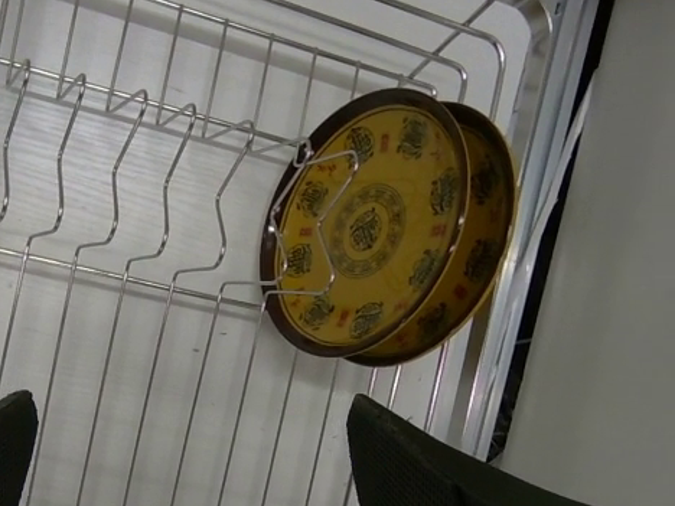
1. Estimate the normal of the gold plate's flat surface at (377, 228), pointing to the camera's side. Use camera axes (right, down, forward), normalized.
x=-0.69, y=-0.25, z=-0.68
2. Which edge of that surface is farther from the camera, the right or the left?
left
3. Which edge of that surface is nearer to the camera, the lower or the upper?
lower
